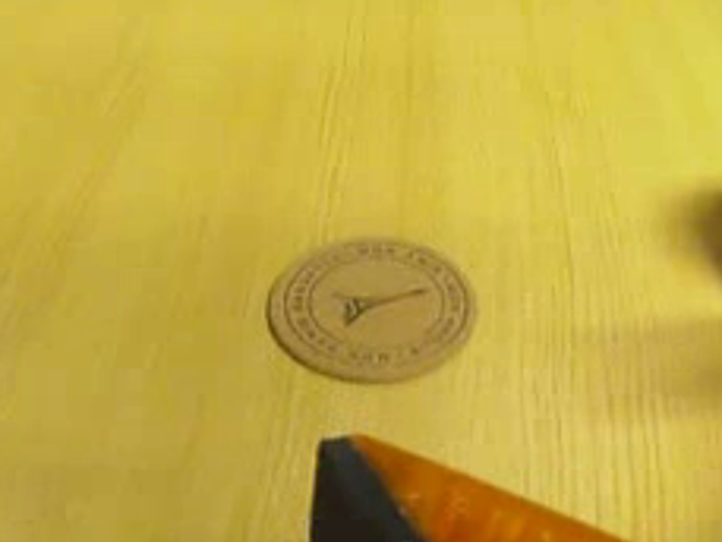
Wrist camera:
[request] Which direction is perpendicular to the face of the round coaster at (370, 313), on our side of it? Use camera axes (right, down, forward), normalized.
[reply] x=0.06, y=-0.69, z=-0.72
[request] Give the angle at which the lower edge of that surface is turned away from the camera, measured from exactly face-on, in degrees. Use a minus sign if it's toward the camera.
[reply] -41
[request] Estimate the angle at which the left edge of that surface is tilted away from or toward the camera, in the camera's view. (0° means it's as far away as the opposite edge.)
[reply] Toward by 6°
